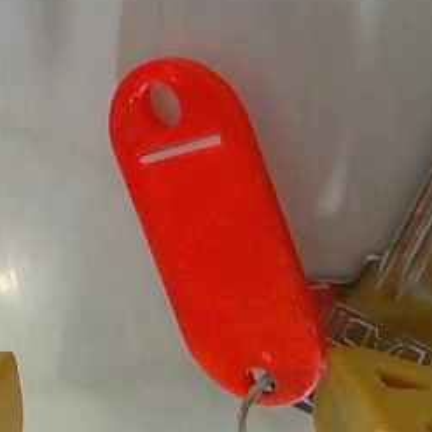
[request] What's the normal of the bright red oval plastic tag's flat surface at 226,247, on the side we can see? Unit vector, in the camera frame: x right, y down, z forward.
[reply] x=-0.17, y=0.29, z=-0.94
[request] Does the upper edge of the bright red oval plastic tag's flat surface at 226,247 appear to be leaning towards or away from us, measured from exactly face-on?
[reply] Towards.
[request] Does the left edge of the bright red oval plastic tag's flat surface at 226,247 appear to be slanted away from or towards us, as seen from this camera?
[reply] Away.
